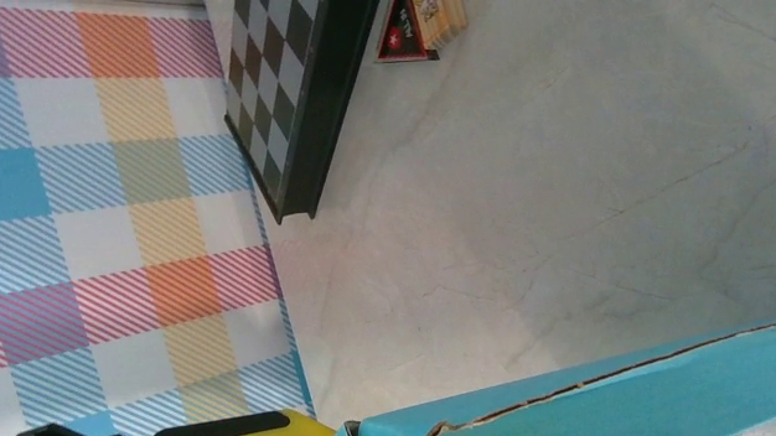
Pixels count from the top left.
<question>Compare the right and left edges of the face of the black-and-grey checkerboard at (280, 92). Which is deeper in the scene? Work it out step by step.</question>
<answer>Normal (right, down, forward): x=-0.82, y=0.15, z=-0.55
Result: The left edge</answer>
